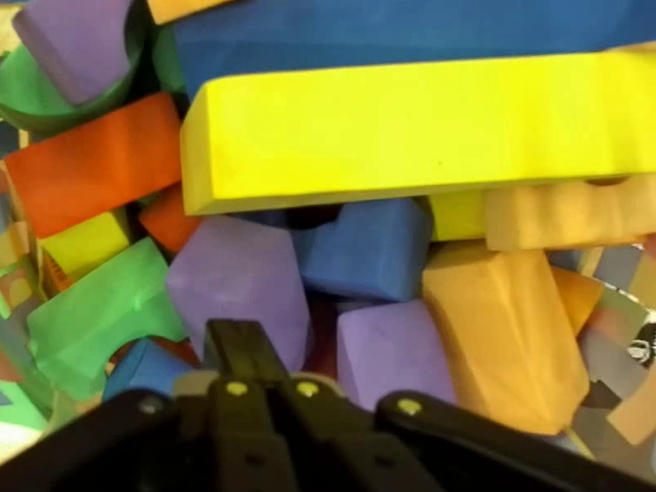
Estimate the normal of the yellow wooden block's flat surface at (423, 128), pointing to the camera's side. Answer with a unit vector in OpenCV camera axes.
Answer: x=0.31, y=-0.09, z=-0.95
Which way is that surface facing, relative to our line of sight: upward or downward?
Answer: up
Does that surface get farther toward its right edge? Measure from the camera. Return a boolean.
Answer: true
